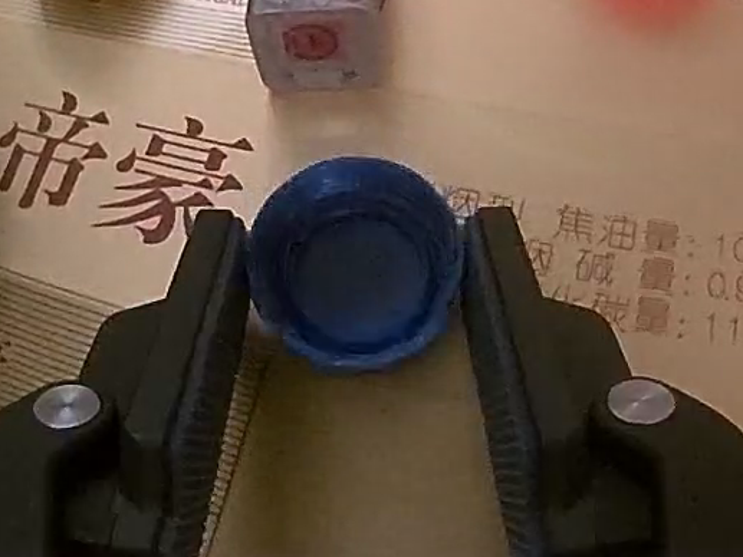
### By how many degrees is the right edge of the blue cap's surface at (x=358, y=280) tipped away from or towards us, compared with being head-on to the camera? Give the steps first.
Normal (right, down, forward): x=-0.15, y=0.07, z=-0.99
Result: towards by 9 degrees

